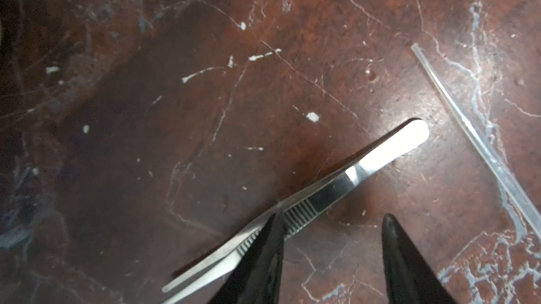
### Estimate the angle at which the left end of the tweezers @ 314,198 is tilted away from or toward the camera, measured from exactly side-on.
away by 26 degrees

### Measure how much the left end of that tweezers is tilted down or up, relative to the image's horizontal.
down by 33 degrees

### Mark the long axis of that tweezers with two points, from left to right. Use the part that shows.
160,298 and 427,124

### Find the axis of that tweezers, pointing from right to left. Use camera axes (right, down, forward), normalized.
x=-0.78, y=0.49, z=0.39

